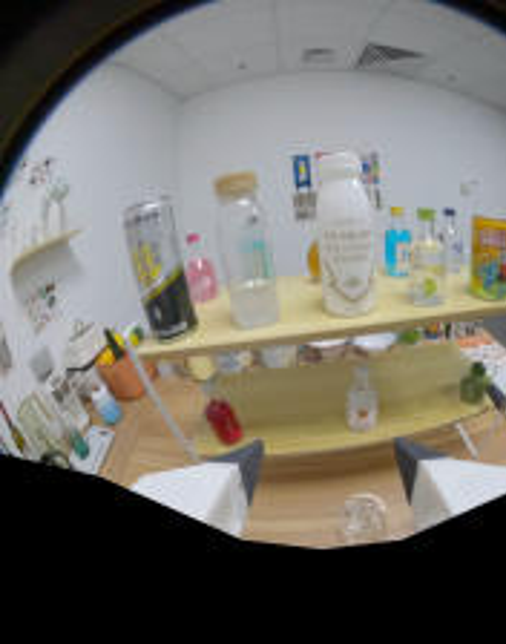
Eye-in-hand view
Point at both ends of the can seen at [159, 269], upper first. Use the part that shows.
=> [147, 200] and [179, 338]
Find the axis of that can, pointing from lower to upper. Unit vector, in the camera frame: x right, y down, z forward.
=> [-0.21, -0.89, -0.40]
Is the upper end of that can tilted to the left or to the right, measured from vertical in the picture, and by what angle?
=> 13 degrees to the left
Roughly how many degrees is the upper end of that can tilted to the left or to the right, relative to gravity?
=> 0 degrees
